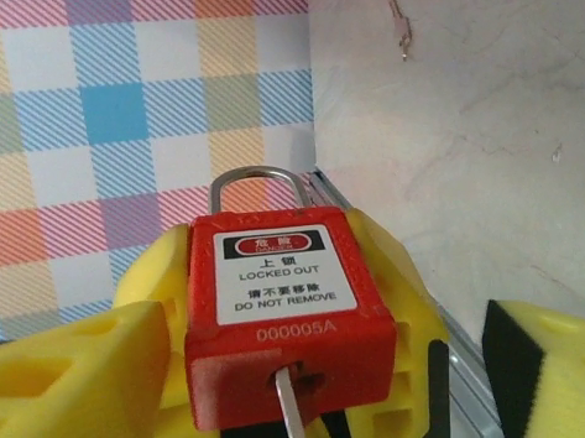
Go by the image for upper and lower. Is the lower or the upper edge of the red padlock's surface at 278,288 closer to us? Lower.
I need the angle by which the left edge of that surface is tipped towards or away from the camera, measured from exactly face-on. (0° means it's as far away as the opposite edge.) 2° away.
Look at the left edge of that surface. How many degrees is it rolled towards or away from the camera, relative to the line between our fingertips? 2° towards.
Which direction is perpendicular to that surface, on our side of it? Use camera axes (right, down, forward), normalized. (-0.01, -0.84, -0.54)
